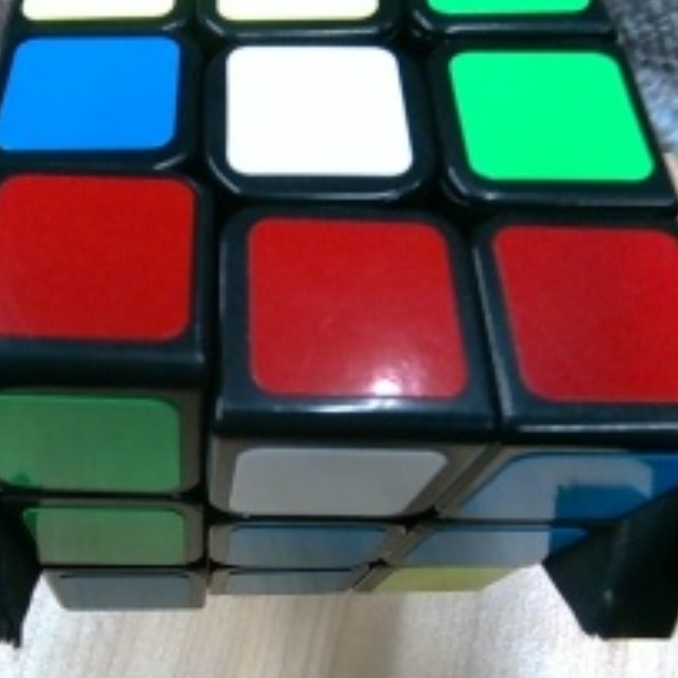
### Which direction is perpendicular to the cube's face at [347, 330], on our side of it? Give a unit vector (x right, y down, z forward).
[0.17, -0.46, -0.87]

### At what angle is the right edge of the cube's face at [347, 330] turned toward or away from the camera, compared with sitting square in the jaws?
Away by 2 degrees

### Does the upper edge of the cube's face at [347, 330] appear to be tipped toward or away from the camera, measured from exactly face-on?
Away

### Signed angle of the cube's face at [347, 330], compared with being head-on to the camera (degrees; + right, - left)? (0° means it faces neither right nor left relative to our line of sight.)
12

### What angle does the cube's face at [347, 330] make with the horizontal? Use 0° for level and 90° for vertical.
10 degrees

